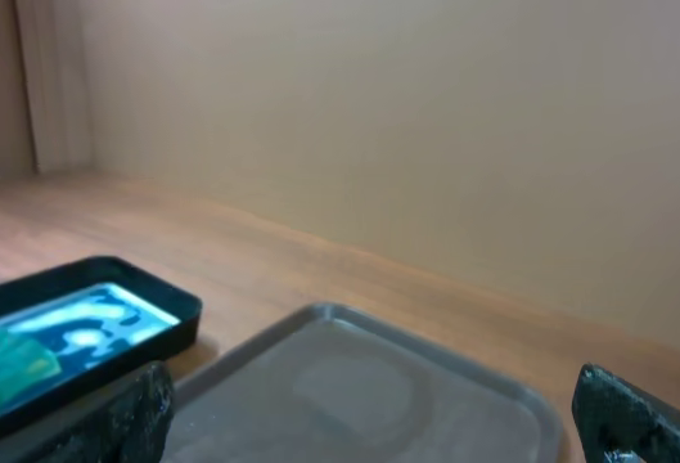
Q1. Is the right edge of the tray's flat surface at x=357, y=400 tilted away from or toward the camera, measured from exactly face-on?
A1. Away from the camera.

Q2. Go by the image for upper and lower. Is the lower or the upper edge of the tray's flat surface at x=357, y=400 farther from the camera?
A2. The upper edge.

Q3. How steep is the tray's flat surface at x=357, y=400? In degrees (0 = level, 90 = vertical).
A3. 1 degree.

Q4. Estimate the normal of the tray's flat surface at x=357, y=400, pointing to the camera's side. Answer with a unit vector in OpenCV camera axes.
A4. (0.10, -0.92, -0.38)

